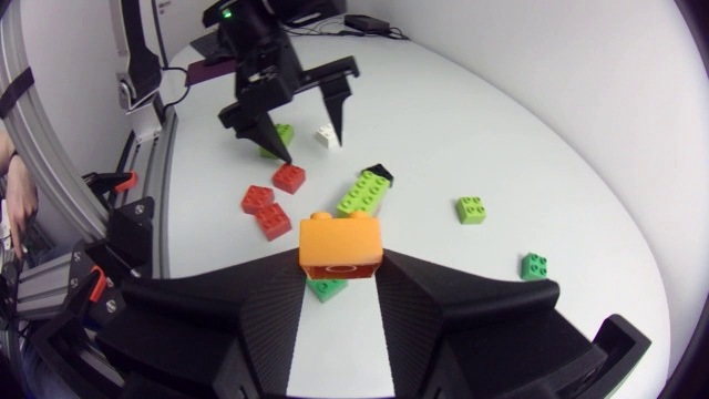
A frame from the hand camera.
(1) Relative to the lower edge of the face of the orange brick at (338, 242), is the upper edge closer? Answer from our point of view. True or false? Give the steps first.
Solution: Normal (right, down, forward): (0.03, -0.52, -0.85)
Result: false
